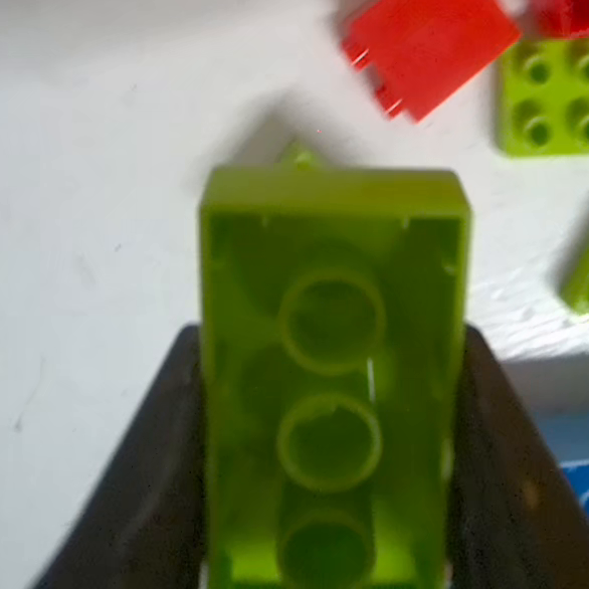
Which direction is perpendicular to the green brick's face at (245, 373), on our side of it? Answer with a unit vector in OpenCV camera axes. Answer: [-0.03, 0.46, -0.89]
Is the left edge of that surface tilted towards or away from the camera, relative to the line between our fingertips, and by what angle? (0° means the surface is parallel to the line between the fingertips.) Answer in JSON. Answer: {"direction": "none", "degrees": 0}
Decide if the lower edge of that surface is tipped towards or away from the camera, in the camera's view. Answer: Away
